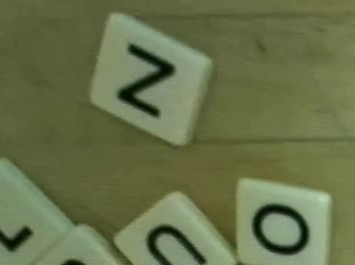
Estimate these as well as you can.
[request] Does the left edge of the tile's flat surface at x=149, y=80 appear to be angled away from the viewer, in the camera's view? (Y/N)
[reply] Y
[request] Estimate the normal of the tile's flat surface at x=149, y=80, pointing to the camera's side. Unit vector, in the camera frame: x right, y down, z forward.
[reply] x=-0.49, y=0.13, z=-0.86
